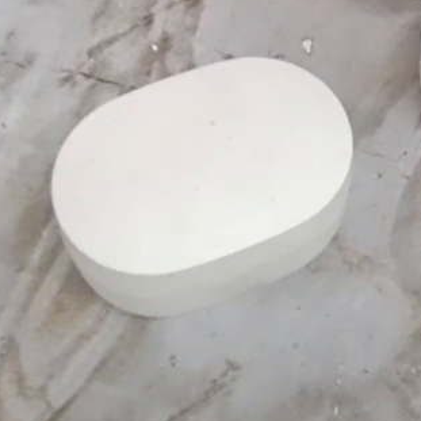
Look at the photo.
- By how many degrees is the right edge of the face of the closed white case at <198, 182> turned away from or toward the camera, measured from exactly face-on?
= 5° toward.
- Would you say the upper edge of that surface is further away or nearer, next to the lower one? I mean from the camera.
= Further away.
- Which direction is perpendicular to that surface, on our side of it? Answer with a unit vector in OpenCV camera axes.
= x=-0.07, y=-0.51, z=-0.86
